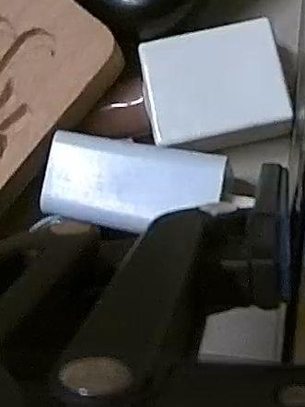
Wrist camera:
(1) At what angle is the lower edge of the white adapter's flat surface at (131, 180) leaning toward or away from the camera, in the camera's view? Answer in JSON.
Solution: {"direction": "toward", "degrees": 7}
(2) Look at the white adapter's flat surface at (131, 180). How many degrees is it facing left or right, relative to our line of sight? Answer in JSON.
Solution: {"direction": "left", "degrees": 13}
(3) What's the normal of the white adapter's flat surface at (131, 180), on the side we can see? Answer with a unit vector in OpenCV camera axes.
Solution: [-0.19, -0.09, -0.98]
